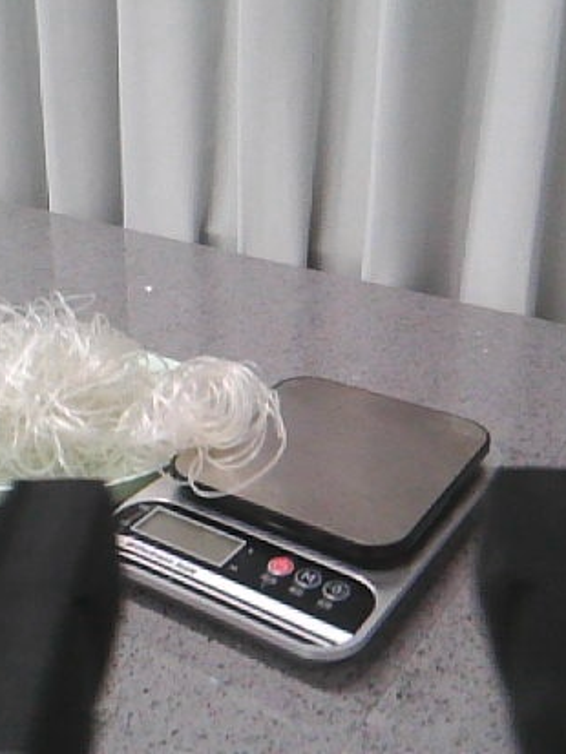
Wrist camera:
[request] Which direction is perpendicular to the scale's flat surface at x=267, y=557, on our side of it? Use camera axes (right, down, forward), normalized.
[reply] x=-0.05, y=-0.85, z=-0.53
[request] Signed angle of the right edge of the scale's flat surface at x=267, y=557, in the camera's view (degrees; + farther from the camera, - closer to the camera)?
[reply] -5
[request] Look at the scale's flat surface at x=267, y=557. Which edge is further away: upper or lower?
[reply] The upper edge.
